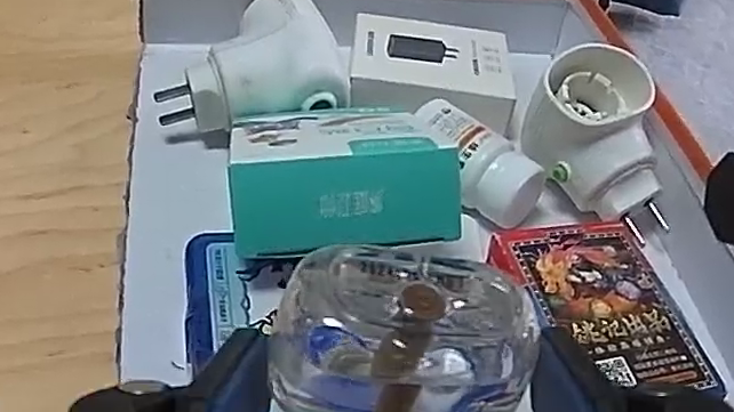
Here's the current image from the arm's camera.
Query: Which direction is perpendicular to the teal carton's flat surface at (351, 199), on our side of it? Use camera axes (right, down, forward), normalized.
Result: (0.14, 0.18, -0.97)
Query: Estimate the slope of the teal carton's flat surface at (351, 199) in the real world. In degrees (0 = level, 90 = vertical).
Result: 58 degrees
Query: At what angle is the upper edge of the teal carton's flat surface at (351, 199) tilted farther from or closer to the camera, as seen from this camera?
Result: 10 degrees closer to the camera
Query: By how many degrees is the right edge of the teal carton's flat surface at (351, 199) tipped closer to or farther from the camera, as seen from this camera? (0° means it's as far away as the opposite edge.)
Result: 7 degrees farther from the camera
